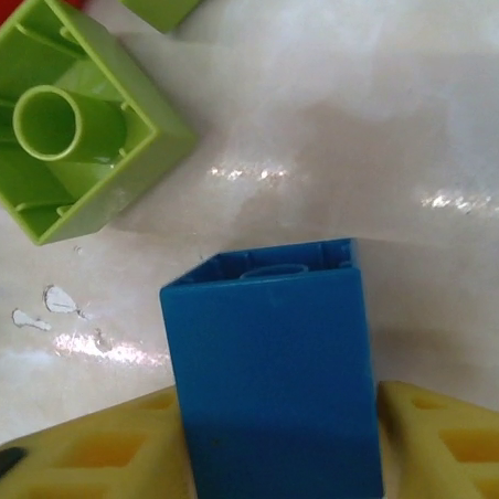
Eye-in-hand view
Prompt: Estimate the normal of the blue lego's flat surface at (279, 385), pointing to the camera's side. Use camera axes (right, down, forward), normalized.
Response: x=-0.19, y=0.23, z=-0.96

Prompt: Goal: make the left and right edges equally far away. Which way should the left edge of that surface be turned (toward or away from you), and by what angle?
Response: Turn it 8 degrees toward me

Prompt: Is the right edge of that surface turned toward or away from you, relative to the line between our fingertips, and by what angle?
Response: 6 degrees toward

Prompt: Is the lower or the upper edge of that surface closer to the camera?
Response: Upper

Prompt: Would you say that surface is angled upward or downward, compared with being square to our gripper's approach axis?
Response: Up

